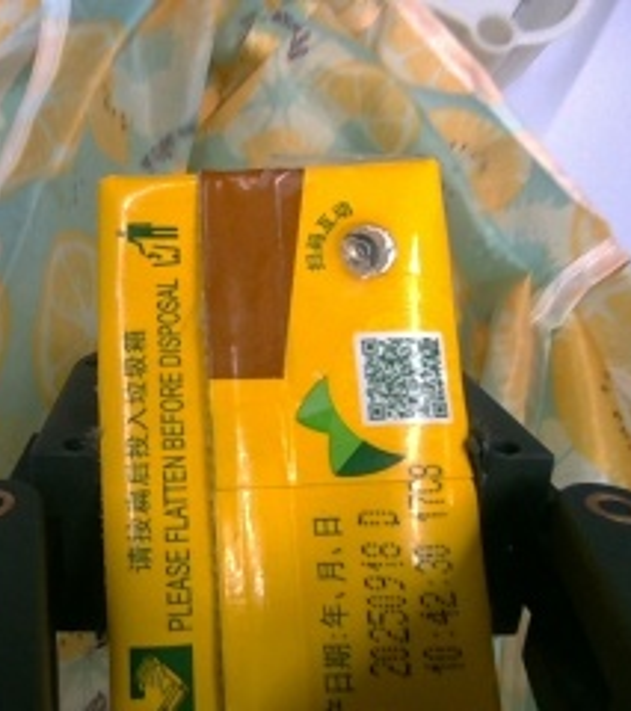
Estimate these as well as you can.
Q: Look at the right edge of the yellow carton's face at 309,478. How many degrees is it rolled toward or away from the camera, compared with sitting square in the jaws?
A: 1 degree toward
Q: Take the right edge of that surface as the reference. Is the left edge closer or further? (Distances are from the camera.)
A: closer
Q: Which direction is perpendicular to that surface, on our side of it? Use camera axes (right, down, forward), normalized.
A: x=0.15, y=-0.15, z=-0.98
